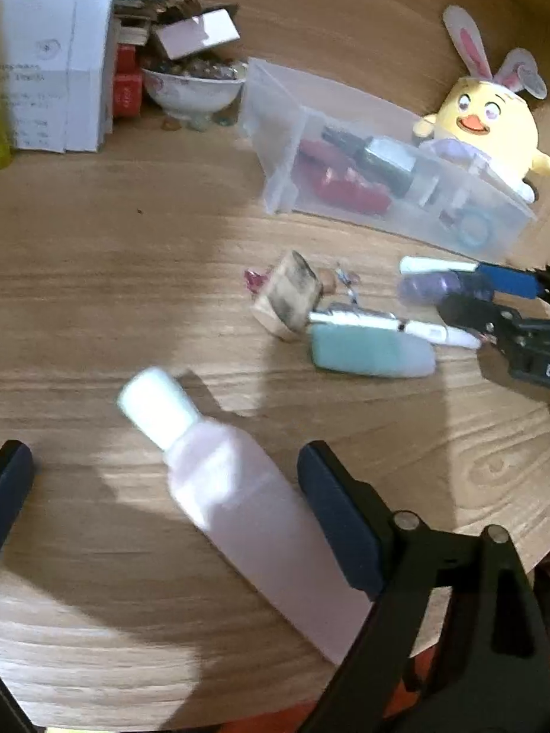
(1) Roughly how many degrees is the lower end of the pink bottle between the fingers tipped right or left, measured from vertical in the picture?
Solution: 39° right
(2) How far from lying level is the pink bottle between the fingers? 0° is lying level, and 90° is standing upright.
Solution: 5°
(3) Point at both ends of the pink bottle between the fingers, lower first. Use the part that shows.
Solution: (362, 644) and (141, 372)
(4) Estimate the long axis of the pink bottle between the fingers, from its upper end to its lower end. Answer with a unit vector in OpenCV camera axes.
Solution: (0.66, 0.74, -0.11)
